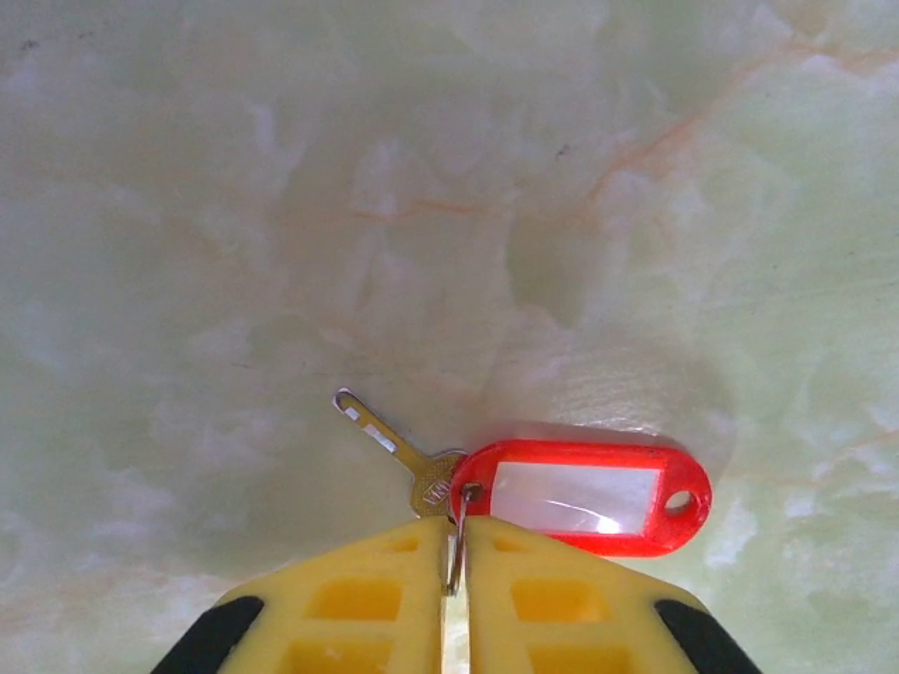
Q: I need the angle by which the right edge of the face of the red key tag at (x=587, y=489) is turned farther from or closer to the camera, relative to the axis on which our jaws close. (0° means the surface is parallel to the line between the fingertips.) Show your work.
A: Normal (right, down, forward): x=0.03, y=0.20, z=-0.98
Line between the fingertips: x=1.00, y=0.01, z=-0.02
Result: 3° farther from the camera.
